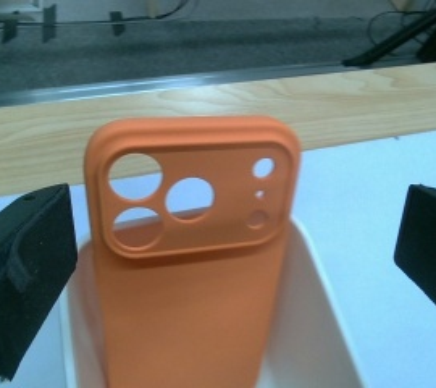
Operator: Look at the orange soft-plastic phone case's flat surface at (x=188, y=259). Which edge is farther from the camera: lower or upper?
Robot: lower
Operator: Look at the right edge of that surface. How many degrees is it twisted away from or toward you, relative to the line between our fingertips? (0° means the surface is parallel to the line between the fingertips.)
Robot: 9 degrees away
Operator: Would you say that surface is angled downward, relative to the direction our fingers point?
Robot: yes
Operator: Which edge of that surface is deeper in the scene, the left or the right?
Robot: right
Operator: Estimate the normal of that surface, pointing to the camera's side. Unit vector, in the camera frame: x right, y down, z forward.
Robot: [0.20, 0.50, -0.84]
